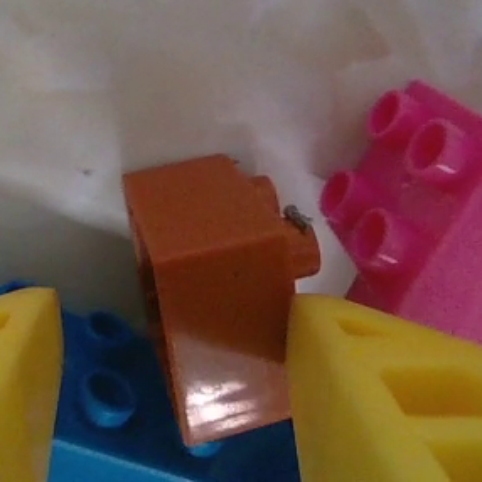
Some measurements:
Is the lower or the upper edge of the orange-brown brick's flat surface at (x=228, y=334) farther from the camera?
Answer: lower
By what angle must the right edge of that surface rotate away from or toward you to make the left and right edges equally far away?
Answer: turn it 14° toward me
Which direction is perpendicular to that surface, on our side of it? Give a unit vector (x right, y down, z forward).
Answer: x=0.23, y=0.35, z=-0.91
